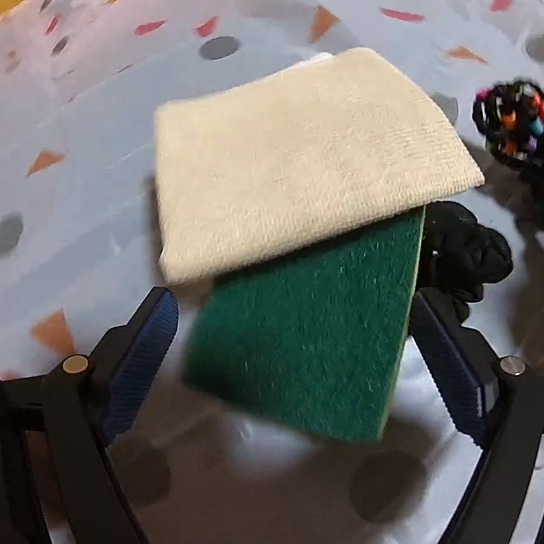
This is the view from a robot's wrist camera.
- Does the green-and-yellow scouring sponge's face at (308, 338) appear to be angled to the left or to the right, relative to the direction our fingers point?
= To the left
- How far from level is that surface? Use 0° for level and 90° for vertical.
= 17°
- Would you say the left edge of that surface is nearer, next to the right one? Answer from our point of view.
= No
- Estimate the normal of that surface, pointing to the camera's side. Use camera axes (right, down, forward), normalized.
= x=-0.36, y=-0.20, z=-0.91
